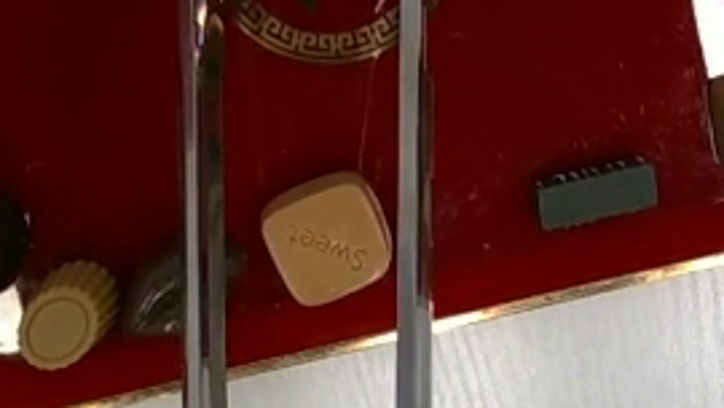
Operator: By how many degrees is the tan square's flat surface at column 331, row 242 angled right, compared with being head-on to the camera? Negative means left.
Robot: 1
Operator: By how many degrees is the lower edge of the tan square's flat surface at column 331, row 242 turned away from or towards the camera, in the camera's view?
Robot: away from the camera by 12°
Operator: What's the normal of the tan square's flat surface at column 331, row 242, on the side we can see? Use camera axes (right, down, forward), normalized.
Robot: (0.04, 0.17, -0.98)
